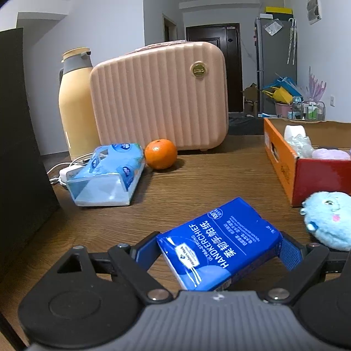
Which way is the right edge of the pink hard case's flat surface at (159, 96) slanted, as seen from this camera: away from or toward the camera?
Toward.
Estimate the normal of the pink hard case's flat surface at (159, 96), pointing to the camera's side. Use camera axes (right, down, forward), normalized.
x=-0.22, y=0.47, z=-0.86
